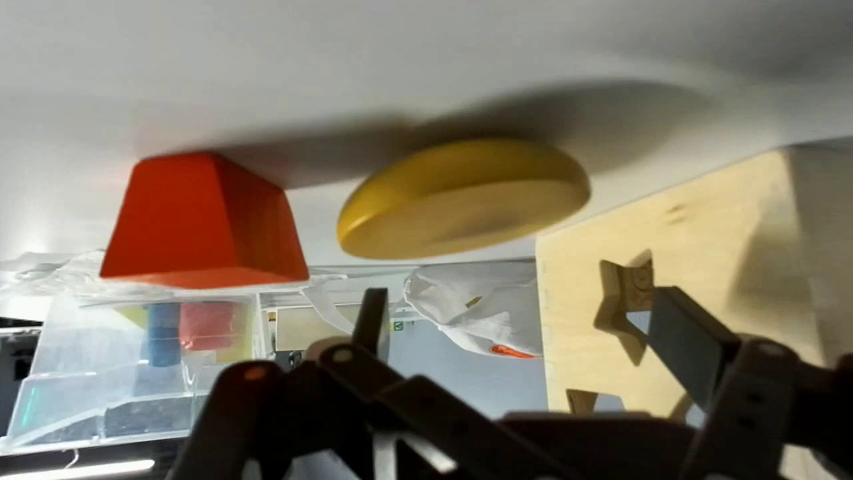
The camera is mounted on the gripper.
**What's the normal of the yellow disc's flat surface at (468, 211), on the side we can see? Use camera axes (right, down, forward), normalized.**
[0.15, 0.95, -0.26]

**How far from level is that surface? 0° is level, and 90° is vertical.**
7 degrees

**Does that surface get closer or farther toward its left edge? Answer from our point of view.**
closer

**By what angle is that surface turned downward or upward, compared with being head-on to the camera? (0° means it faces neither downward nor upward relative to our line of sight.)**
72 degrees down

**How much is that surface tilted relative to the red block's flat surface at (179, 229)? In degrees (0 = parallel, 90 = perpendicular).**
89 degrees

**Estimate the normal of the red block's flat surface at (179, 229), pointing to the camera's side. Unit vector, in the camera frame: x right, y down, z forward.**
[-0.10, -0.26, -0.96]

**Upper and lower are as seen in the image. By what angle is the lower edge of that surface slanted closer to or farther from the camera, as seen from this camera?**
19 degrees closer

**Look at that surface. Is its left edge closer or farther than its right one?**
farther

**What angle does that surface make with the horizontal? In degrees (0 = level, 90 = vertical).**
85 degrees

